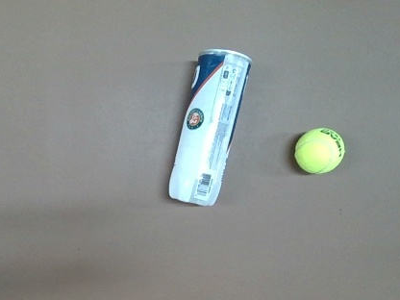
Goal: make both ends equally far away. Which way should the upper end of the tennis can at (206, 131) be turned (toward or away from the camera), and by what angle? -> Turn it 5° toward the camera
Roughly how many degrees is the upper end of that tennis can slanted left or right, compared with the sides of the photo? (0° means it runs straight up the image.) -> 14° right
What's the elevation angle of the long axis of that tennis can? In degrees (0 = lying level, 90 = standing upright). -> 2°
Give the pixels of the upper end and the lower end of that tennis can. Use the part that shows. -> (226, 49) and (188, 204)
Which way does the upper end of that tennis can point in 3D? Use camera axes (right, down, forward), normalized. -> [0.22, -0.98, 0.03]
